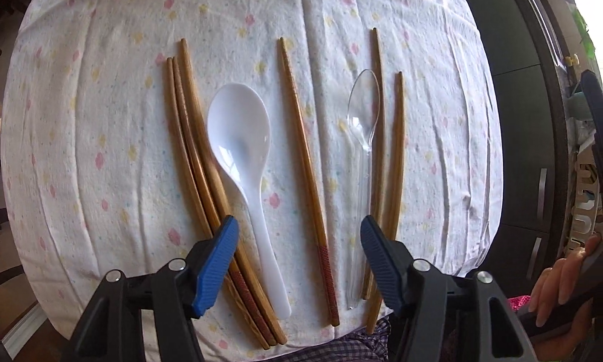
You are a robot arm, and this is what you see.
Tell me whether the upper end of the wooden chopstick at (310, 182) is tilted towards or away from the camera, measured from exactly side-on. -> towards the camera
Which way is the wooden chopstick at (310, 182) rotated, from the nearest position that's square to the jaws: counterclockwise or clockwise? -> counterclockwise
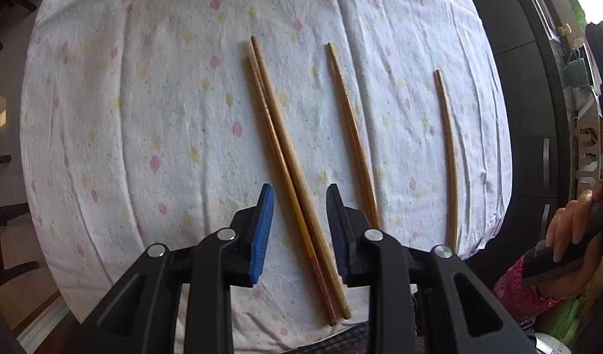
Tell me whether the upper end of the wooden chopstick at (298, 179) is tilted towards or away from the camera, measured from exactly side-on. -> towards the camera
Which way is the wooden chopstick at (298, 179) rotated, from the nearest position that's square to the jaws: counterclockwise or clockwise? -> counterclockwise
